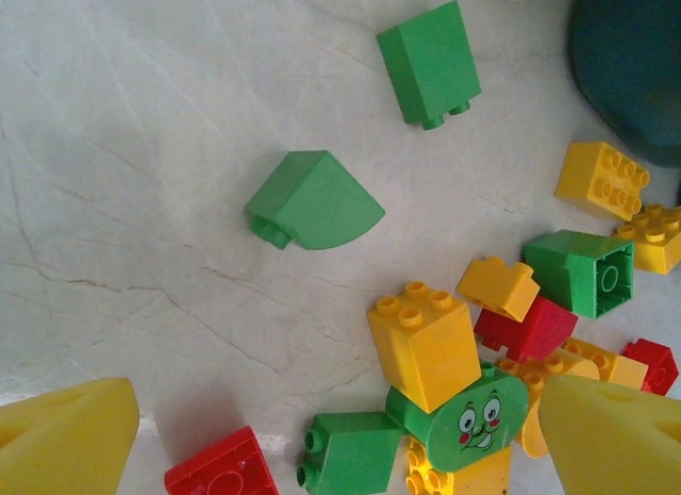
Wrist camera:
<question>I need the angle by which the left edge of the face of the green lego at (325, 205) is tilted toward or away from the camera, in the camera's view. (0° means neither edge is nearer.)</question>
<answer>toward by 25 degrees</answer>
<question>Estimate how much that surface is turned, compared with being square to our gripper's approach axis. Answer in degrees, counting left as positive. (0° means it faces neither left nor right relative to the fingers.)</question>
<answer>-27</answer>
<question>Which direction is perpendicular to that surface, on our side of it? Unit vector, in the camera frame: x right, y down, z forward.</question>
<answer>x=0.46, y=0.17, z=-0.87</answer>
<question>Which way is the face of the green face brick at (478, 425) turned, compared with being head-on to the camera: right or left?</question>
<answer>right</answer>
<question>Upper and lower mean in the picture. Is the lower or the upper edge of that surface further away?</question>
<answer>lower</answer>
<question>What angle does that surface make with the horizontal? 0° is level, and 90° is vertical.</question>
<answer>1 degree</answer>
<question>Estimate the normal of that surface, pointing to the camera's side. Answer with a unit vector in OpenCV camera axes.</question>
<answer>x=0.47, y=0.16, z=-0.87</answer>
